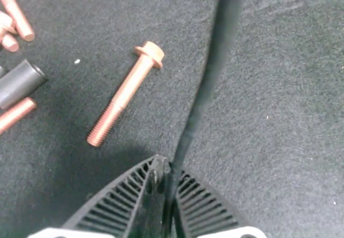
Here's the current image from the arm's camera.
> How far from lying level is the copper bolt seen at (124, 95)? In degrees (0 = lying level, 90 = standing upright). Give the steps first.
Ends: upper (156, 45); lower (91, 144)
Axis, lower to upper (right, down, forward): x=0.53, y=-0.84, z=0.11
Up: x=-0.13, y=-0.28, z=-0.95
Result: 3 degrees
